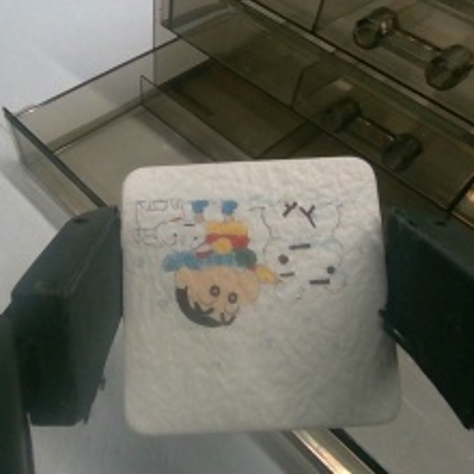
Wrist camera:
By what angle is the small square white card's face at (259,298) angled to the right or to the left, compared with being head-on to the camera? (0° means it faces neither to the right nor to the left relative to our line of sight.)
3° right
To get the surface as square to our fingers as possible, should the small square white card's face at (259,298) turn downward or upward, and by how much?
turn it 28° down
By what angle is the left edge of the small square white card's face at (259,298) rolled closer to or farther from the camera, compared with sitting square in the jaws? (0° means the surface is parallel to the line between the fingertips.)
3° farther
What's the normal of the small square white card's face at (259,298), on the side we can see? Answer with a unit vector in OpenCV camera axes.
(0.01, -0.13, -0.99)
